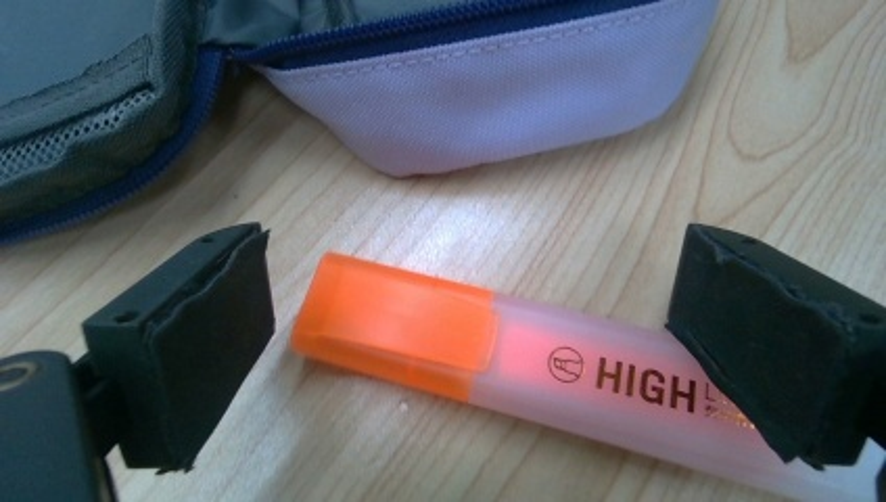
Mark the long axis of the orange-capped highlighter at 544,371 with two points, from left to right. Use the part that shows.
309,287 and 877,490
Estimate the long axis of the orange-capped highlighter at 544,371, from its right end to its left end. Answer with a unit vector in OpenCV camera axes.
[-0.94, -0.32, 0.11]
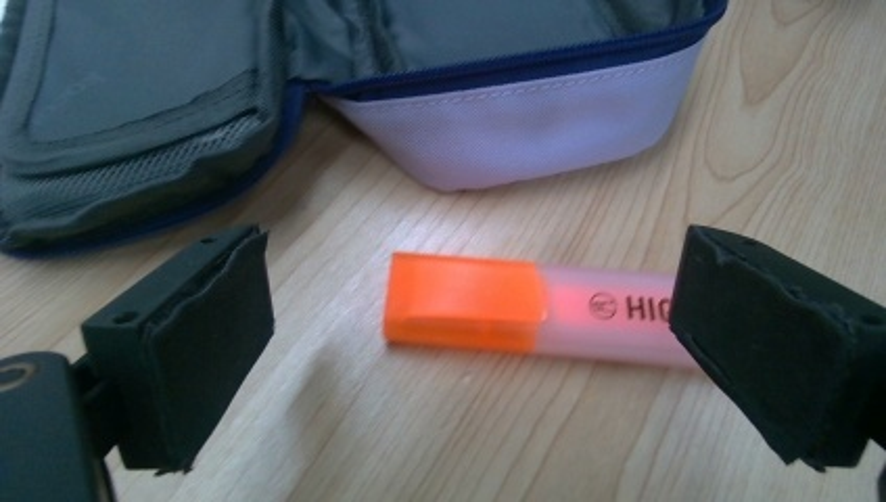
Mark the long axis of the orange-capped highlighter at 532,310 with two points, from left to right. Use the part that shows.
387,295 and 697,326
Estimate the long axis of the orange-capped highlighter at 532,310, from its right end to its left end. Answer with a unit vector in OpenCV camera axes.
[-0.99, -0.10, -0.03]
